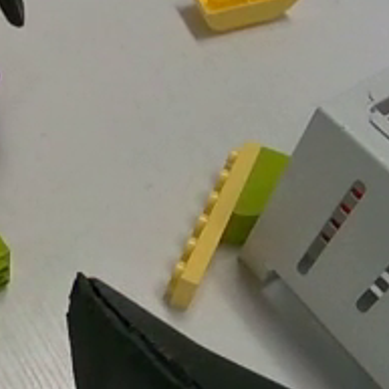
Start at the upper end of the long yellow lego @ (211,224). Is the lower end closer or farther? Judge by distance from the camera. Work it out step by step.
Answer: Ends: lower (173,306); upper (250,140)
Axis, upper to lower (right, down, forward): x=-0.35, y=0.75, z=-0.56
Result: closer
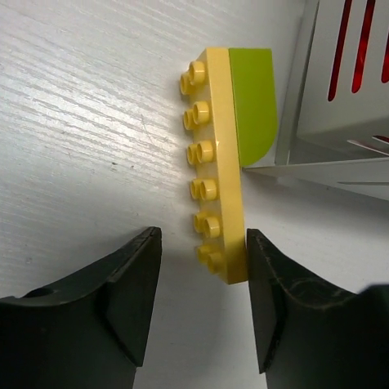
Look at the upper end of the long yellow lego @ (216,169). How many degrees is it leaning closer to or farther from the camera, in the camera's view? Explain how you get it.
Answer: Ends: upper (208,47); lower (224,283)
Axis, lower to upper (right, down, forward): x=-0.07, y=-0.99, z=-0.10
Result: 2° closer
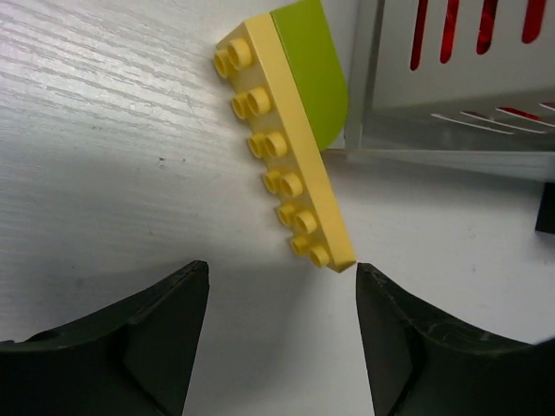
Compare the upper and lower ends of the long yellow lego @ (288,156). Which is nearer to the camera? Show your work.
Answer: Ends: upper (240,23); lower (331,274)
Axis, lower to upper (right, down, forward): x=-0.35, y=-0.88, z=-0.33
Result: upper
